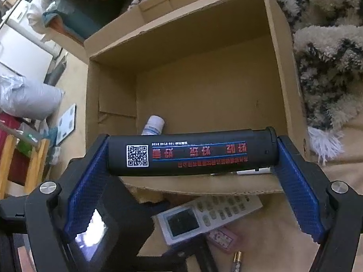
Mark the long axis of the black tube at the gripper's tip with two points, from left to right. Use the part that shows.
(107,159) and (279,145)
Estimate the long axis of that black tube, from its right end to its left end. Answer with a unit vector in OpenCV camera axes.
x=-1.00, y=0.07, z=-0.04
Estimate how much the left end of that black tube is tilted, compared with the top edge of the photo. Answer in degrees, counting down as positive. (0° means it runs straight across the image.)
5
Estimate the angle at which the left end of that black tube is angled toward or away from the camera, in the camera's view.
Toward by 5°
